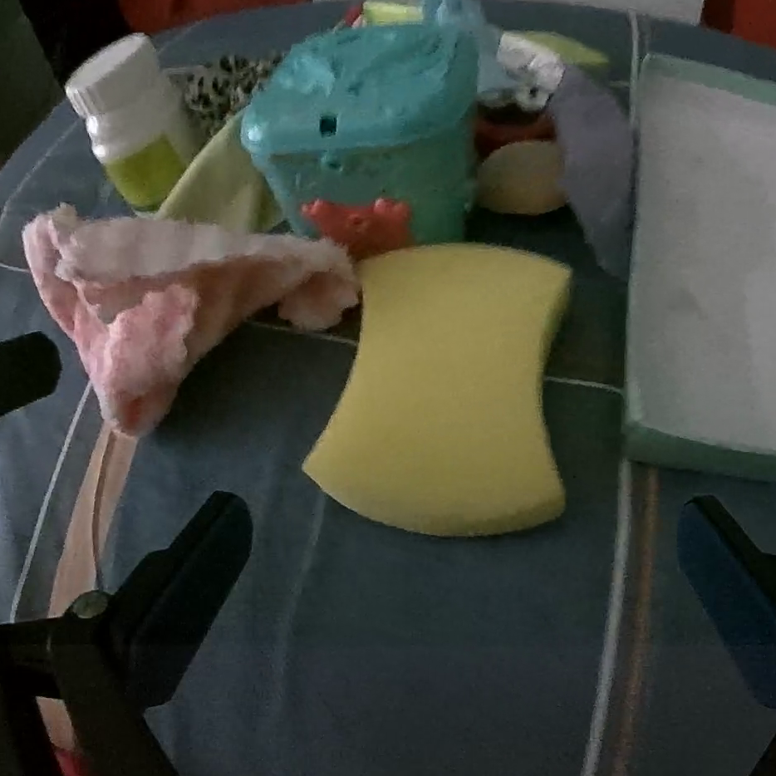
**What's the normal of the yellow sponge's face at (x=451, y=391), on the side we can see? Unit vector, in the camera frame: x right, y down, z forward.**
[-0.23, -0.42, -0.88]

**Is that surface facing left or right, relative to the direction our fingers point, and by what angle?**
9 deg left

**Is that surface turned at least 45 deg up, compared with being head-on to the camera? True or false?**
false

